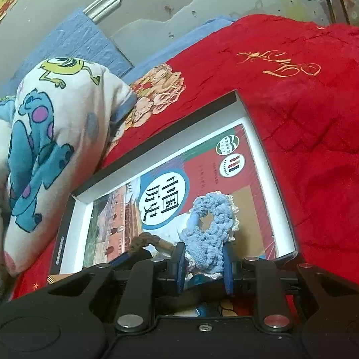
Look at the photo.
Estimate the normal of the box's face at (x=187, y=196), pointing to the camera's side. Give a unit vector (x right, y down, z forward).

[-0.58, -0.55, -0.60]

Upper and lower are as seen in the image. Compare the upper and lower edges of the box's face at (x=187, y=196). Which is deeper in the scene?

Upper

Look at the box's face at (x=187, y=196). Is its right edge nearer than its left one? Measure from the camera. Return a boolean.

True

